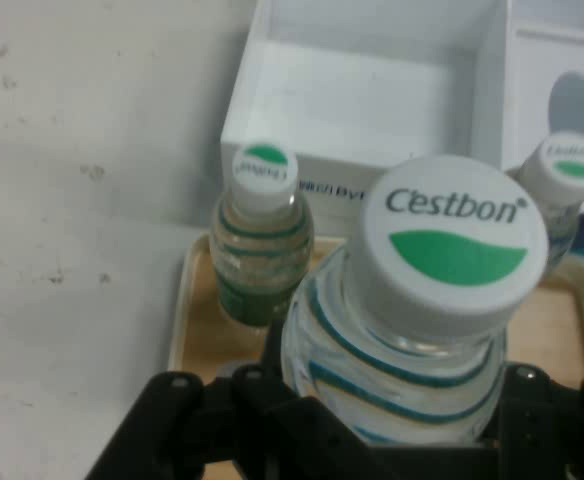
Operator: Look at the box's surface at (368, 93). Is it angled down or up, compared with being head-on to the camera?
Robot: Up
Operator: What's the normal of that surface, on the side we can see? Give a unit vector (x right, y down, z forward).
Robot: x=0.05, y=-0.41, z=-0.91
